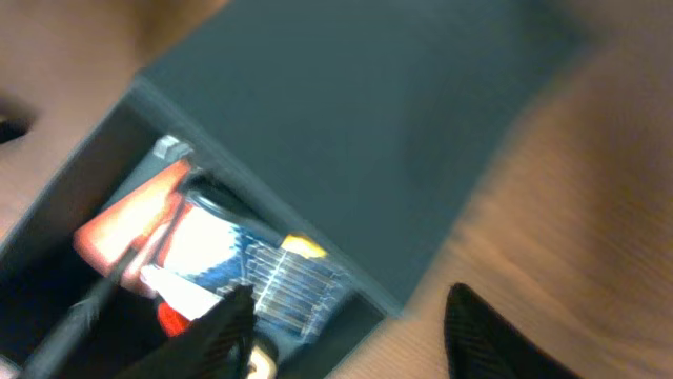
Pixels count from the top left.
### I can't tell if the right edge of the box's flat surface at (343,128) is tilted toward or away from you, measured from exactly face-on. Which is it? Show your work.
Normal (right, down, forward): x=0.33, y=-0.18, z=-0.93
Result: Away from me

